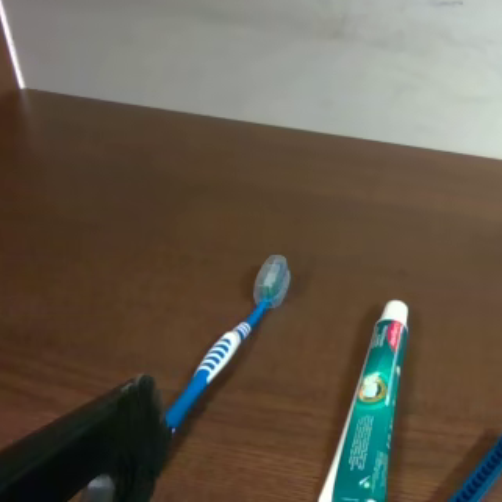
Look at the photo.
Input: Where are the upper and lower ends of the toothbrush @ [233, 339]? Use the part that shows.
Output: [292, 263] and [165, 426]
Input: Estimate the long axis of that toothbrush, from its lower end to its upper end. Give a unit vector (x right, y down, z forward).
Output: x=0.47, y=-0.52, z=0.72
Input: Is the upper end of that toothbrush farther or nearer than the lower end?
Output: Farther
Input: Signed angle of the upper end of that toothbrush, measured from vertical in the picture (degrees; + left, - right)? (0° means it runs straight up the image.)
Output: -38
